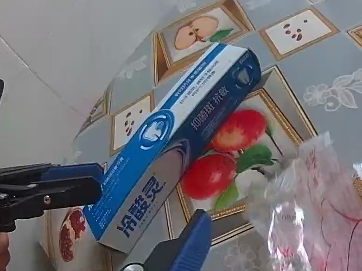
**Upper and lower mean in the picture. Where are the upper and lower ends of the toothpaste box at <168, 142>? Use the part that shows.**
<246, 47> and <101, 244>

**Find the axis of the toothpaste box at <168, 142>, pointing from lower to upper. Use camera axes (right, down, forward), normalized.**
(0.61, -0.79, 0.07)

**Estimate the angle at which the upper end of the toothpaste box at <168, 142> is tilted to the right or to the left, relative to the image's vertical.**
to the right by 36 deg

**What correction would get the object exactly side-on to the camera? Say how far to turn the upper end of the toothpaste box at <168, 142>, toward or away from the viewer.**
turn it toward the viewer by 2 deg

